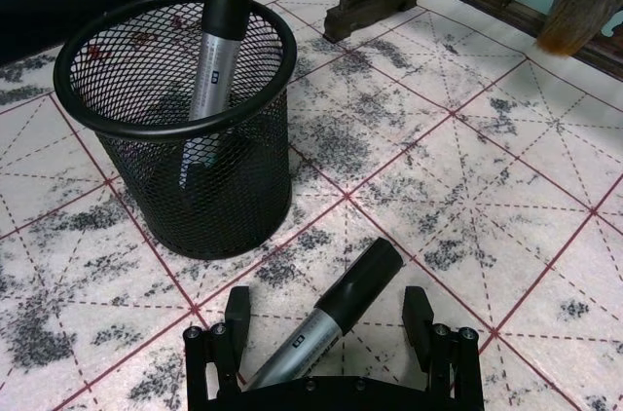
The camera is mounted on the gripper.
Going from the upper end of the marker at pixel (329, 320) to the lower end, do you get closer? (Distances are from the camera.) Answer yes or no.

Yes

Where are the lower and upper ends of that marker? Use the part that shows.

(254, 398) and (396, 248)

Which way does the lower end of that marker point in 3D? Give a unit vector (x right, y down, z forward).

[-0.71, 0.62, -0.35]

